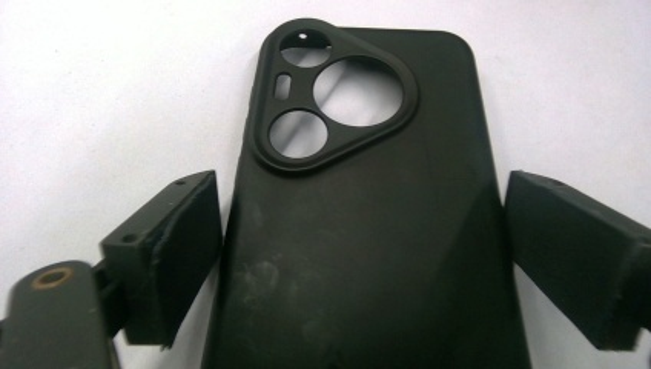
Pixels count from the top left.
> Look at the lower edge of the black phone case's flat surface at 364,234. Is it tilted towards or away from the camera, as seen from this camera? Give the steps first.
Normal (right, down, forward): (0.00, -0.41, -0.91)
Result: Towards the camera
